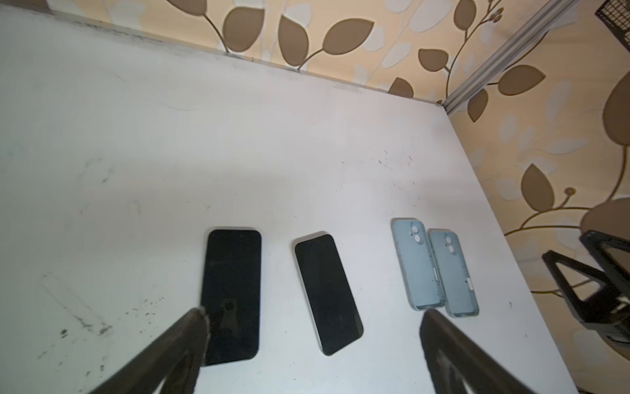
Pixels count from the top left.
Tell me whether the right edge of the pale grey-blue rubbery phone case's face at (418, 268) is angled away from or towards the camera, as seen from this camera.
away
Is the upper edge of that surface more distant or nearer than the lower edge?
more distant
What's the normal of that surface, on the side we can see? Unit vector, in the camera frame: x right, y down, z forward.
(0.35, -0.42, -0.84)
